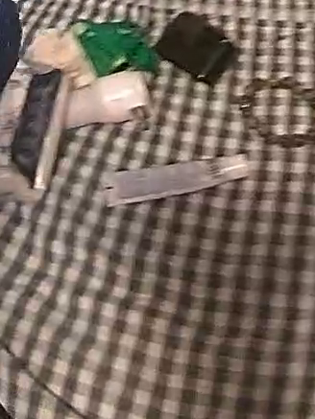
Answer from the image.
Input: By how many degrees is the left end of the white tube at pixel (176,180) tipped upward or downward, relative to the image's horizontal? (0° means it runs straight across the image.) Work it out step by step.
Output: Ends: left (102,192); right (251,164)
Result: downward by 11°
